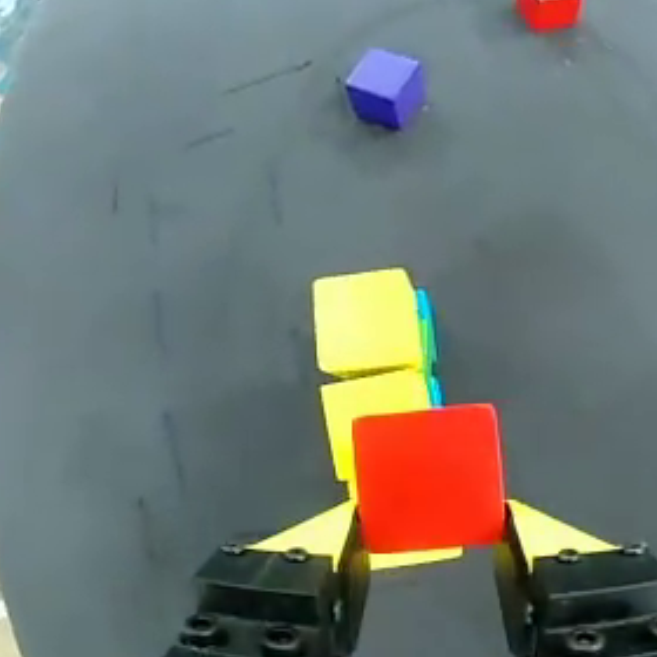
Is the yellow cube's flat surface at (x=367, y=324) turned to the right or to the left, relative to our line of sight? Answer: To the left
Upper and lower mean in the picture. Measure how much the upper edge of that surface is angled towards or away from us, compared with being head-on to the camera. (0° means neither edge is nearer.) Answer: Away from us by 10°
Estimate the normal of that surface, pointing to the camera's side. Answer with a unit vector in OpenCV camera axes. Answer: x=-0.28, y=-0.17, z=-0.95
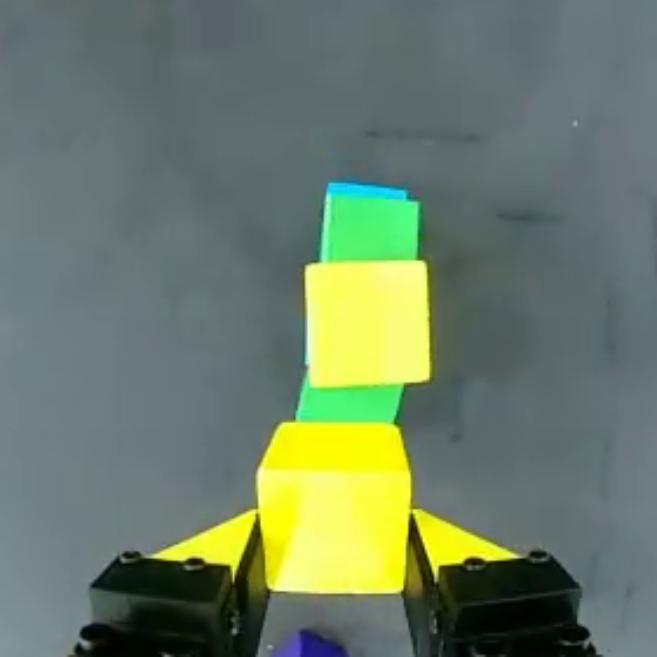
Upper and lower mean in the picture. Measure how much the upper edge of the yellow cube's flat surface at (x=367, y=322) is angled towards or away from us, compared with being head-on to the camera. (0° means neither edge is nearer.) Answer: Towards us by 2°
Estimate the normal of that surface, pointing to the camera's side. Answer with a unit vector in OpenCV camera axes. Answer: x=0.01, y=0.05, z=-1.00
